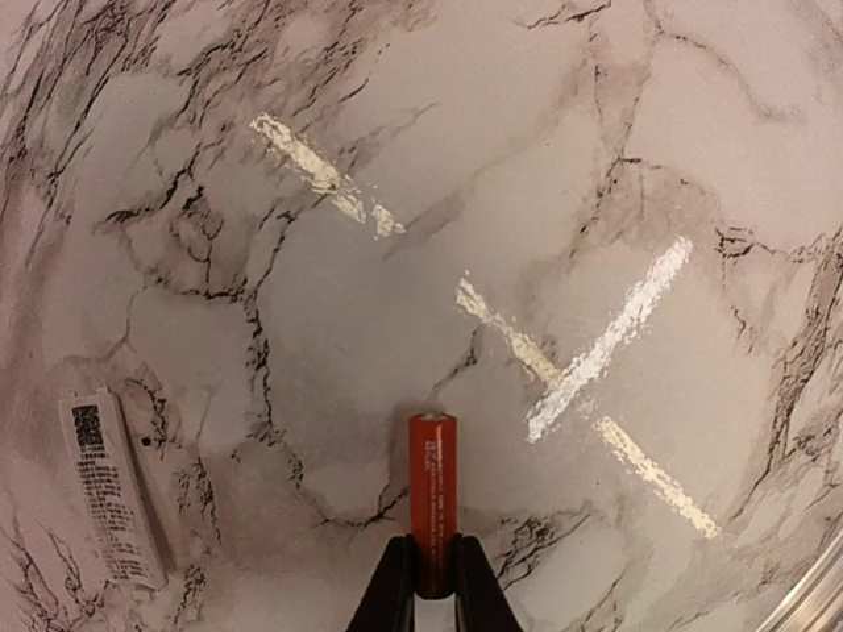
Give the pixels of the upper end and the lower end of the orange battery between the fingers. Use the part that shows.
x=433, y=412 and x=435, y=598
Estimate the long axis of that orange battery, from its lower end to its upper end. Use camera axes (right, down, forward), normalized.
(-0.01, -1.00, 0.08)
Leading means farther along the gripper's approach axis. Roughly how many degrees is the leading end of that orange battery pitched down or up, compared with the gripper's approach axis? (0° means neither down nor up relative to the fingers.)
Up by 63°
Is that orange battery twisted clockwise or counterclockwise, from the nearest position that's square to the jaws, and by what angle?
Clockwise by 1°
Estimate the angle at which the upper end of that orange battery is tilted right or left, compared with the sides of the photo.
0°
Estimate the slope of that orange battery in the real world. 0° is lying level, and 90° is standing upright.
10°
